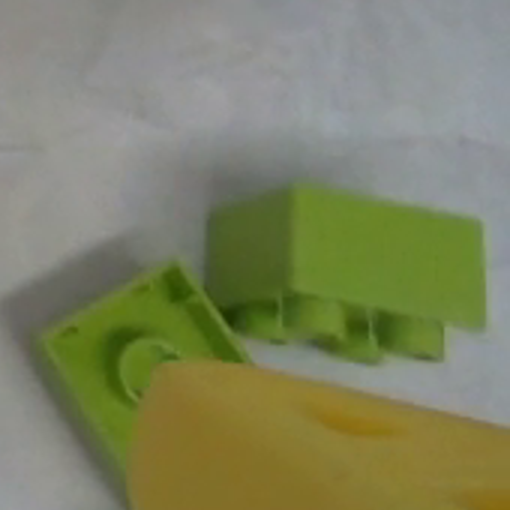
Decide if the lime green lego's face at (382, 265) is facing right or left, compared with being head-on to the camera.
right
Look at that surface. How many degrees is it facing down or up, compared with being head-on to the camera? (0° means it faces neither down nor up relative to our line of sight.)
14 deg up
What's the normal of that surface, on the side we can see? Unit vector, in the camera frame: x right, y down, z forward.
(0.45, -0.20, -0.87)
